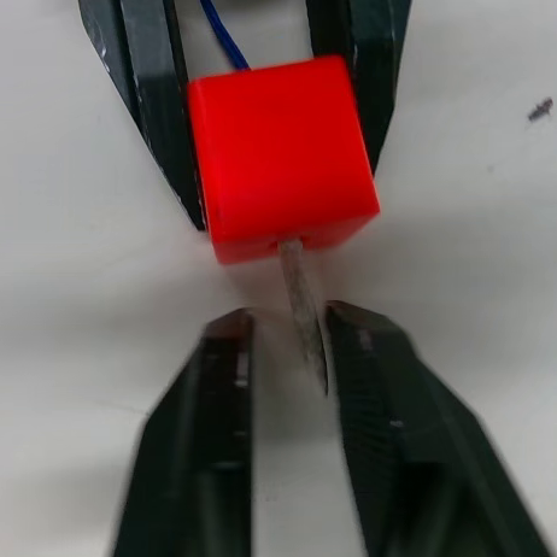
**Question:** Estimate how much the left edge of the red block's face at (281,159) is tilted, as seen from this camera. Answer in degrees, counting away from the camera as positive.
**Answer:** -6

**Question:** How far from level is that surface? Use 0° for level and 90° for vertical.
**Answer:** 3°

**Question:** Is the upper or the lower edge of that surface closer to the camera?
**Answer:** lower

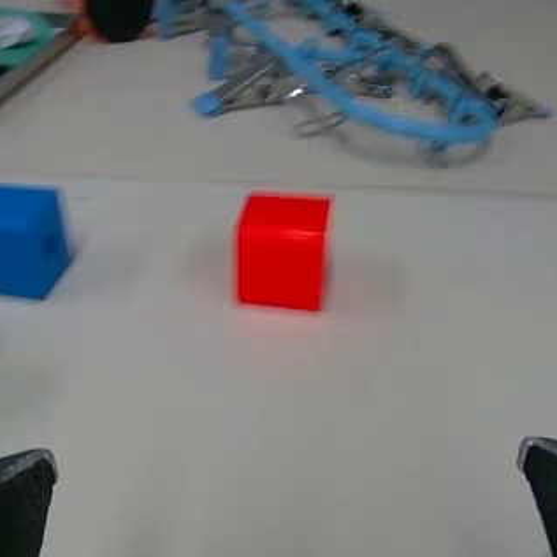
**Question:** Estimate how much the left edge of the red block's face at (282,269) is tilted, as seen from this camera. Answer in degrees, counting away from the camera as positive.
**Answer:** 7

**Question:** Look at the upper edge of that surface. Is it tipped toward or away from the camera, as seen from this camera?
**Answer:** toward

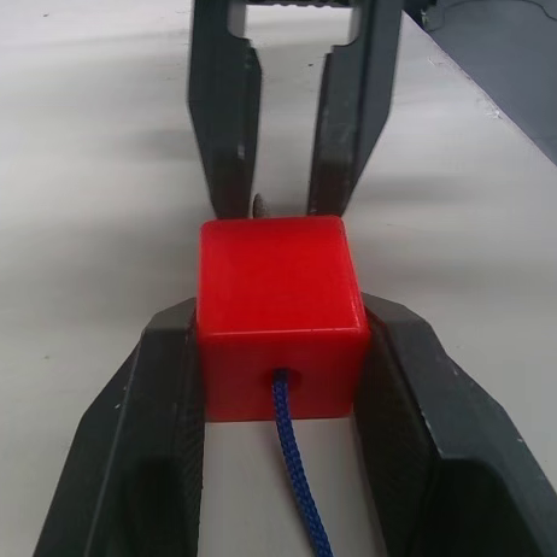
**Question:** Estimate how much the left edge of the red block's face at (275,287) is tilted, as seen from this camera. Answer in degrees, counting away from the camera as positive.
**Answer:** -1

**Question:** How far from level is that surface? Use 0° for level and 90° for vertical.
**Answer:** 4°

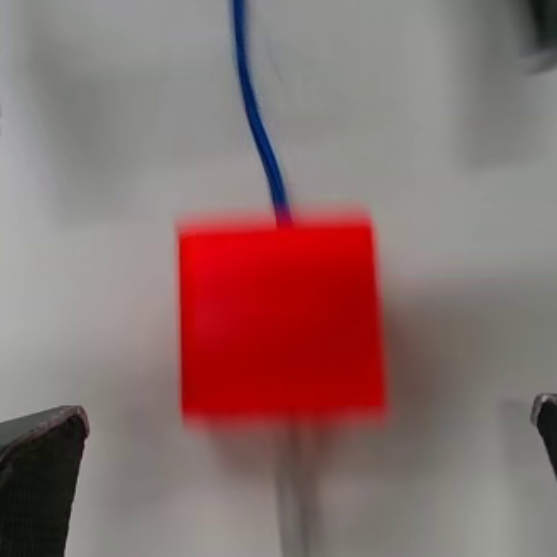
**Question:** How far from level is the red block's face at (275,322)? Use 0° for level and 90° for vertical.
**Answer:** 2°

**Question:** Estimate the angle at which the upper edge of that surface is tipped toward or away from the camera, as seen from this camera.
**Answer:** 7° away

